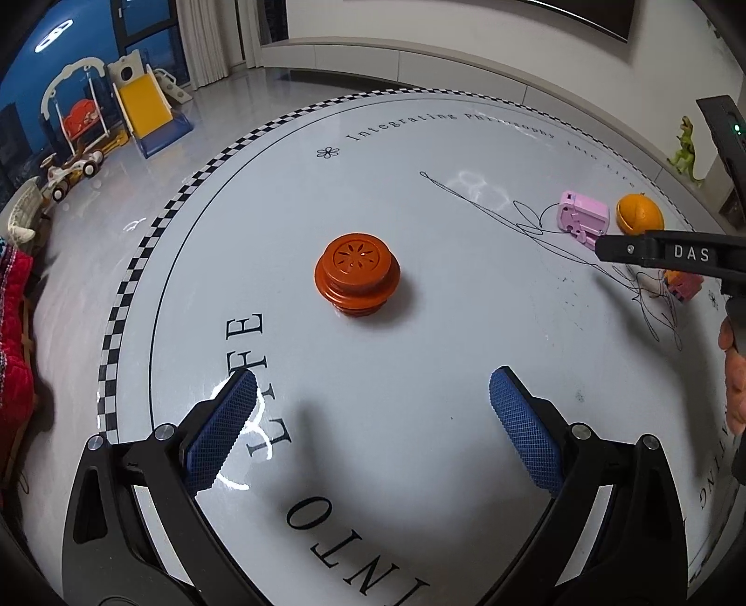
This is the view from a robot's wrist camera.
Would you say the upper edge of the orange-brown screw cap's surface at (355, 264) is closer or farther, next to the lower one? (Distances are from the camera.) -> Farther
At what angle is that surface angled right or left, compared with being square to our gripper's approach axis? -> 1 deg right
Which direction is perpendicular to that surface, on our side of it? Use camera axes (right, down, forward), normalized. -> [0.02, -0.49, -0.87]
